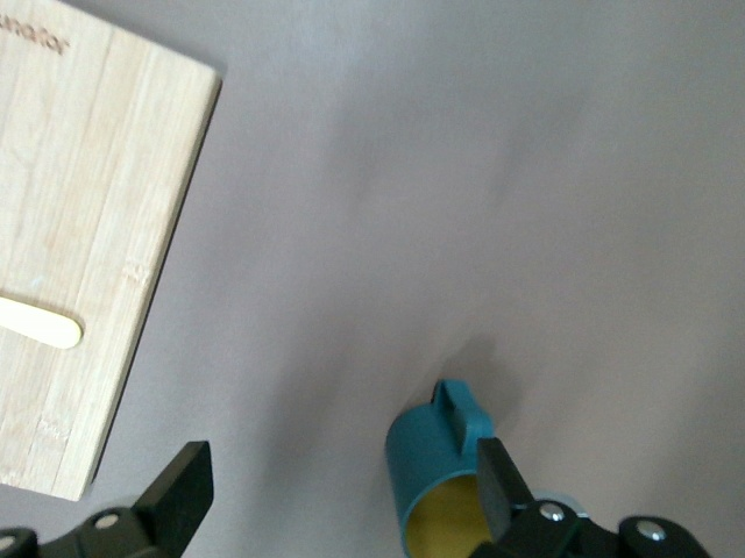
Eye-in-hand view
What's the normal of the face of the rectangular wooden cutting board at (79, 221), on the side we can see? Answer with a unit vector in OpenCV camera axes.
x=0.12, y=0.19, z=-0.97
